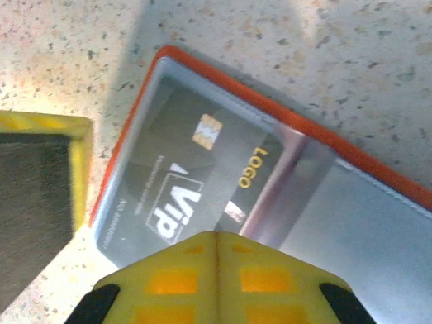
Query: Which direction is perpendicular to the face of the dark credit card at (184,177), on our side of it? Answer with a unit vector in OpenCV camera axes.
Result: (-0.42, 0.18, -0.89)
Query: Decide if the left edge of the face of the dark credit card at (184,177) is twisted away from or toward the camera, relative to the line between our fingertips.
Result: Away.
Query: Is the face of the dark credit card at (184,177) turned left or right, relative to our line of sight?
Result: Left.
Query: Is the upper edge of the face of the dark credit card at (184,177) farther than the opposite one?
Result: No.
